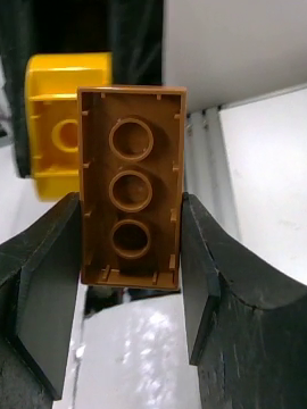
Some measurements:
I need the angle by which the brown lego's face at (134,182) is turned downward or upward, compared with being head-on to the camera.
15 degrees down
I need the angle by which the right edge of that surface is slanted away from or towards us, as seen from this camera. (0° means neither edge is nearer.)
8 degrees towards
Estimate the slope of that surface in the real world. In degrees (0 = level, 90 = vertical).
59 degrees
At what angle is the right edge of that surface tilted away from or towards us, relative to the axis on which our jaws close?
5 degrees towards
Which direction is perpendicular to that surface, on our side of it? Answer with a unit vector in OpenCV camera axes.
x=-0.09, y=0.31, z=-0.95
